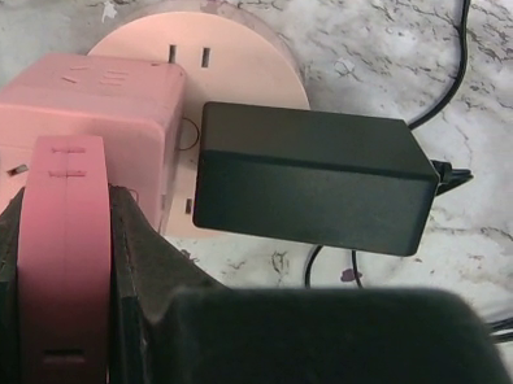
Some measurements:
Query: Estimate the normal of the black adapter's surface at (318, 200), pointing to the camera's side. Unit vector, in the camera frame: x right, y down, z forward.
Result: x=0.03, y=0.47, z=-0.88
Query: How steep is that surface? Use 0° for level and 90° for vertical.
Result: 1°
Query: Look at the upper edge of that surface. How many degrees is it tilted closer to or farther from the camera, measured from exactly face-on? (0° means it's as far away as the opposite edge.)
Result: closer by 29°
